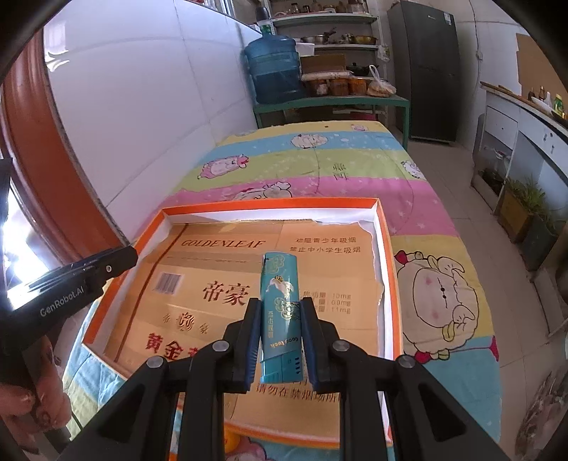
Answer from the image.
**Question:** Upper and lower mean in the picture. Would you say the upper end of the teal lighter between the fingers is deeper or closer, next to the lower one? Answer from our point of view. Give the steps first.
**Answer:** Ends: upper (x=278, y=252); lower (x=283, y=383)
Axis, lower to upper (right, down, forward): x=-0.04, y=-0.78, z=0.63
Result: Deeper

